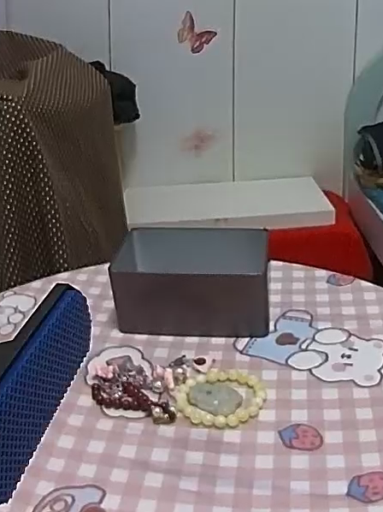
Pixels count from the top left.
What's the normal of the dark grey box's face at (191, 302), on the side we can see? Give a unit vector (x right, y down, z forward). x=-0.15, y=0.44, z=-0.88
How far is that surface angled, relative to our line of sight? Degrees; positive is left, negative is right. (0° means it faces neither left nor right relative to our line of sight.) 10
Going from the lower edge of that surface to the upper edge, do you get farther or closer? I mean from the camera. closer
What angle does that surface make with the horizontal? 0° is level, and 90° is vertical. 88°
